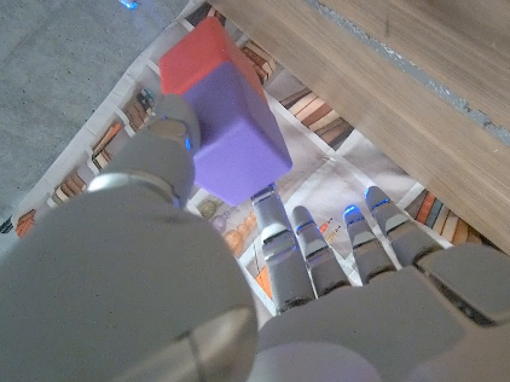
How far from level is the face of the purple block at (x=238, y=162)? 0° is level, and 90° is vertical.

70 degrees

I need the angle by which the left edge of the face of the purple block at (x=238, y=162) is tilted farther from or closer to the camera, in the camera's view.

9 degrees closer

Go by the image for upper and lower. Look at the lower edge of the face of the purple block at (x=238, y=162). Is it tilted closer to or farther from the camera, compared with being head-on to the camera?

farther

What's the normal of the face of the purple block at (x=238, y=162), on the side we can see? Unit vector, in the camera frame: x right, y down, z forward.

x=0.16, y=0.72, z=-0.68

